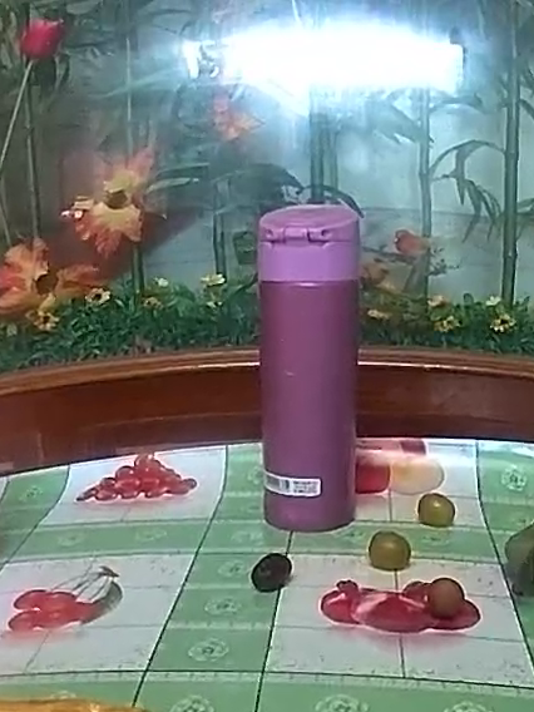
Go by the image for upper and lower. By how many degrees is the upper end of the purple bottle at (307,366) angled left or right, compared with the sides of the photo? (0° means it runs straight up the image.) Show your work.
Ends: upper (306,204); lower (309,530)
Result: 0°
